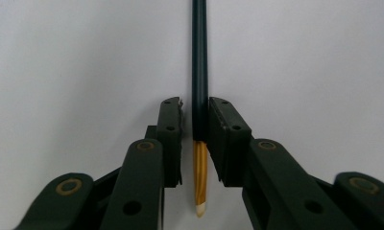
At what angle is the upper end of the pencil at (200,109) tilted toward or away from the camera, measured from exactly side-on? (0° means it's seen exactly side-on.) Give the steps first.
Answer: Ends: upper (199,0); lower (200,217)
Axis, lower to upper (right, down, forward): x=-0.01, y=-1.00, z=-0.09
Result: 5° toward.
